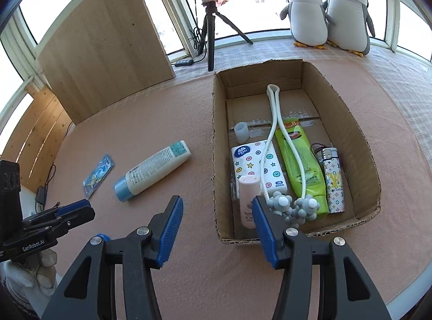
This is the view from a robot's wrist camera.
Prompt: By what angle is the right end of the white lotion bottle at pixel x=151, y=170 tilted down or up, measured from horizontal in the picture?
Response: up by 35 degrees

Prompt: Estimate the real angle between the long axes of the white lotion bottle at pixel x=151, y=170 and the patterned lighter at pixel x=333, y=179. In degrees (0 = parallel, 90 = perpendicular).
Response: 52 degrees

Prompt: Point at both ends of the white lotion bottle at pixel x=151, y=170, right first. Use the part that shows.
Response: x=187, y=146 and x=116, y=196

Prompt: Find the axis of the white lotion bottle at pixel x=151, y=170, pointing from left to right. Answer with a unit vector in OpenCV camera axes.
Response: (0.83, -0.55, 0.10)

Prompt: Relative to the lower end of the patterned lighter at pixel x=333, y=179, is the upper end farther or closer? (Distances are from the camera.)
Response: farther

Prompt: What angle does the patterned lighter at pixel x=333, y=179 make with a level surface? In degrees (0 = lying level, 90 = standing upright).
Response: 7 degrees

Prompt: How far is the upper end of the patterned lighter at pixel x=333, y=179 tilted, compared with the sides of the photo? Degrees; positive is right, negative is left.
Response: -7

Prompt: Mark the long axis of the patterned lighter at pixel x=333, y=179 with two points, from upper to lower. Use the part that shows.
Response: x=328, y=147 and x=336, y=213

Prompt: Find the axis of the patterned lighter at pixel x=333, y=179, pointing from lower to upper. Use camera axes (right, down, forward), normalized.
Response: (0.09, -0.92, 0.39)

